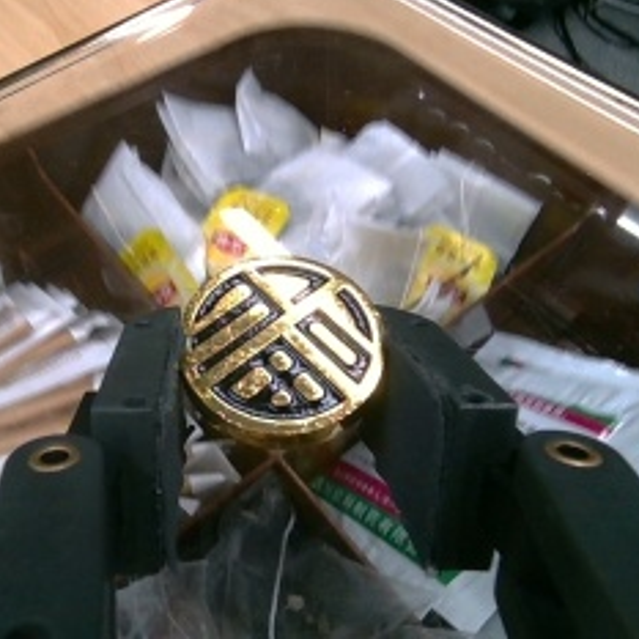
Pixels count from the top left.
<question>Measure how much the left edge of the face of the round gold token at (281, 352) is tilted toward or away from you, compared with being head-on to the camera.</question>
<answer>Away by 3°.</answer>
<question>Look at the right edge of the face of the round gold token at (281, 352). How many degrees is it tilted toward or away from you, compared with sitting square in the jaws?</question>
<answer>Toward by 8°.</answer>
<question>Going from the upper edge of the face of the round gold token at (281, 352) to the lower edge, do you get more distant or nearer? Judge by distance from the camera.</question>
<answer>Nearer.</answer>
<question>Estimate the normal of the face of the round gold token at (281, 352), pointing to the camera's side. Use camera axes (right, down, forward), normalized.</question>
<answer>x=0.00, y=-0.49, z=-0.87</answer>
